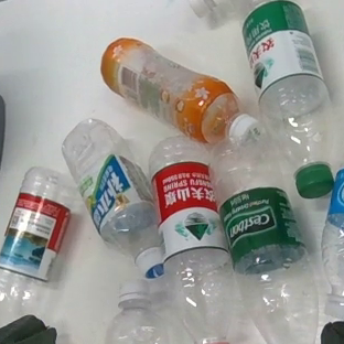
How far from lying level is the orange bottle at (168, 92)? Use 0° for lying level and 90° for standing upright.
1°

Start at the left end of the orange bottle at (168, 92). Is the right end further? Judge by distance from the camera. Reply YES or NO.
NO

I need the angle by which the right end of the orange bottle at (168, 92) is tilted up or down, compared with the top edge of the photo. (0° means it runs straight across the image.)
down by 31°

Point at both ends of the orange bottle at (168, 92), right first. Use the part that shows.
(229, 128) and (103, 54)

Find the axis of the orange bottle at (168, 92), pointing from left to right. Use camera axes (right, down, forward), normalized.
x=0.63, y=0.45, z=-0.63

